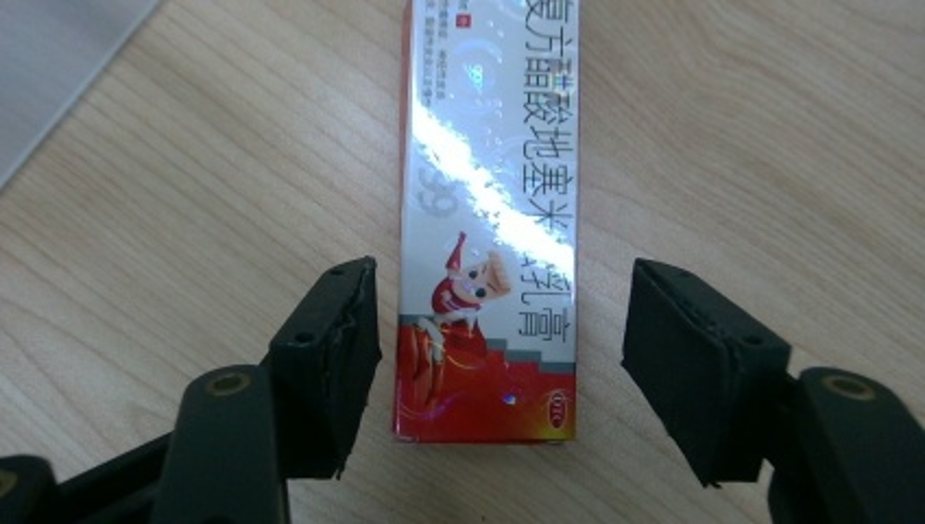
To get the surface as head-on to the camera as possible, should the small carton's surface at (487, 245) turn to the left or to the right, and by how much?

Turn it left by 5°

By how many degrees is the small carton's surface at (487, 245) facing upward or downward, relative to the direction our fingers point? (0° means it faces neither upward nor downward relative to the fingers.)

Up by 22°

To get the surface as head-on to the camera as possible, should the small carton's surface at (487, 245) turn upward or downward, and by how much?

Turn it down by 6°

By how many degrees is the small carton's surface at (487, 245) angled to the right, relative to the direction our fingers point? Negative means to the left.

2

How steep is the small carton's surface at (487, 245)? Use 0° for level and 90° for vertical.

0°

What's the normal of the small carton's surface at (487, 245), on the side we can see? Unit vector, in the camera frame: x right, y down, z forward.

[0.04, -0.06, -1.00]

